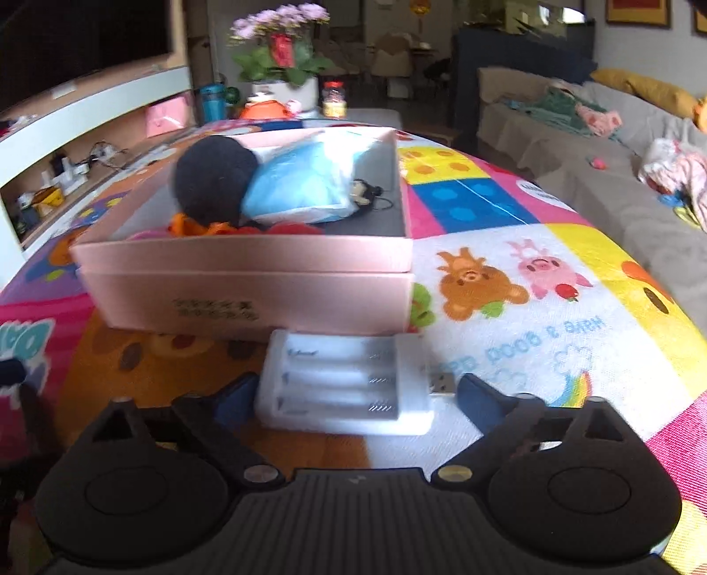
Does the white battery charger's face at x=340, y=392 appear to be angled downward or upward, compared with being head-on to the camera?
up
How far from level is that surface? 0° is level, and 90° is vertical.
2 degrees
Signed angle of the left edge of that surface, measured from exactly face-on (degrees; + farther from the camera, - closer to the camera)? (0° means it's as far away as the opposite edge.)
5
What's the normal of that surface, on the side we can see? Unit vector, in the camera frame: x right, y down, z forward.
(-0.04, -0.73, -0.68)
